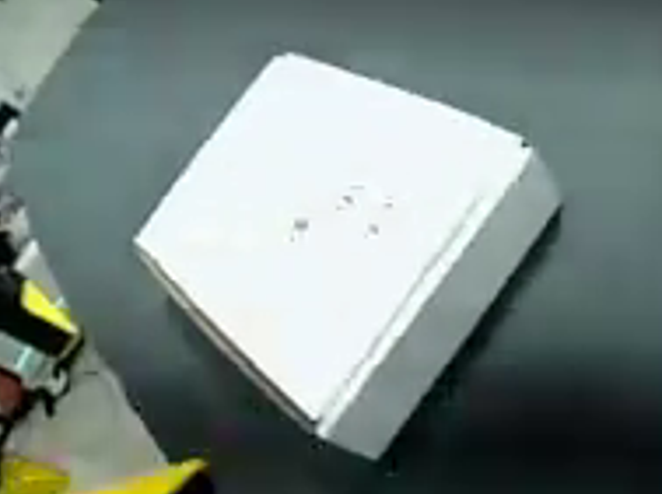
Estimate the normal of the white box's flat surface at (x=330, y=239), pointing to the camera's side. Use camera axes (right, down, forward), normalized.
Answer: (-0.59, -0.45, -0.67)
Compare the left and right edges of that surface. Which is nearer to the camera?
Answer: the right edge
